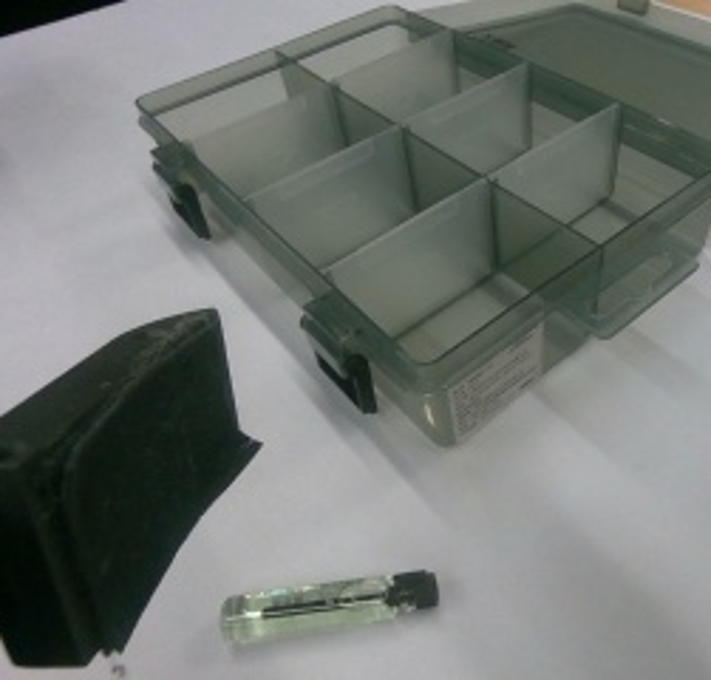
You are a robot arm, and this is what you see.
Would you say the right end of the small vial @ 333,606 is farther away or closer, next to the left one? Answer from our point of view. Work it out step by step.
Ends: right 436,589; left 222,624
Axis, left to right (right, down, forward): [0.95, -0.18, -0.24]
Result: Closer.
